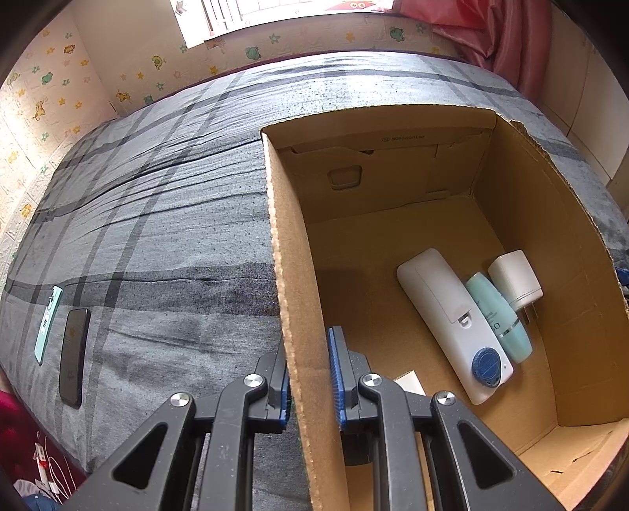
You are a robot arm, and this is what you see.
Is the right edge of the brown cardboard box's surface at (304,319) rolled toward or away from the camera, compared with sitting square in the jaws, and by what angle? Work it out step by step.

Normal (right, down, forward): x=0.92, y=-0.32, z=-0.20
Line between the fingertips: x=1.00, y=0.01, z=0.03
Result: 66 deg away

